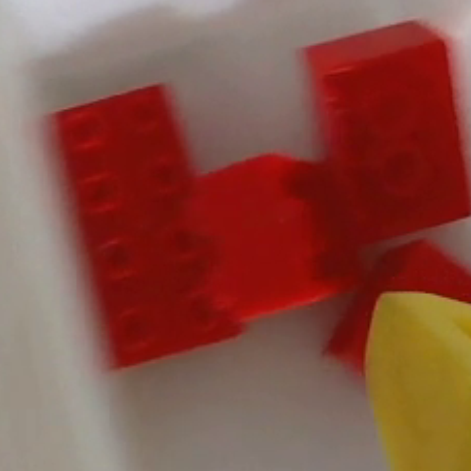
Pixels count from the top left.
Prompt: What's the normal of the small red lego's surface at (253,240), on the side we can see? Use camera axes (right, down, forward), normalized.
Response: (-0.15, 0.06, -0.99)

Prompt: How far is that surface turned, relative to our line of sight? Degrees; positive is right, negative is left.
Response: -8

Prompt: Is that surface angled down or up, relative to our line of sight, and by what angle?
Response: 4 degrees down

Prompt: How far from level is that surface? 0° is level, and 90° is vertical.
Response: 16 degrees

